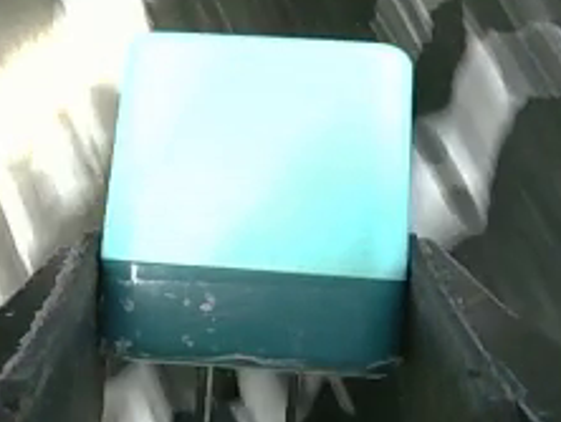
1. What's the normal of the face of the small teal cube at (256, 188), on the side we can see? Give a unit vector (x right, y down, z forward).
x=-0.03, y=-0.11, z=-0.99
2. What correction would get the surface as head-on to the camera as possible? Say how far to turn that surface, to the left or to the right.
turn it 3° right
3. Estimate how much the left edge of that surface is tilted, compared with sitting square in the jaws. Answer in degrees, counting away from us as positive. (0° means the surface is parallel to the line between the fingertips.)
2
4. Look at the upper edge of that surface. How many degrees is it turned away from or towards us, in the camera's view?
7° away
